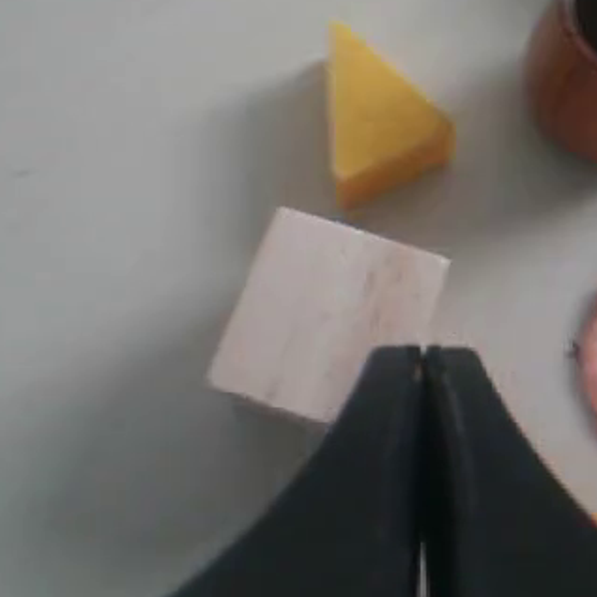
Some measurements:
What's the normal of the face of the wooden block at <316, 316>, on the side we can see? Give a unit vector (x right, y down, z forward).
(-0.10, -0.23, -0.97)

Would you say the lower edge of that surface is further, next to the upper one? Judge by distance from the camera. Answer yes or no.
no

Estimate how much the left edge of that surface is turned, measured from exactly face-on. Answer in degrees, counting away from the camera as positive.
5

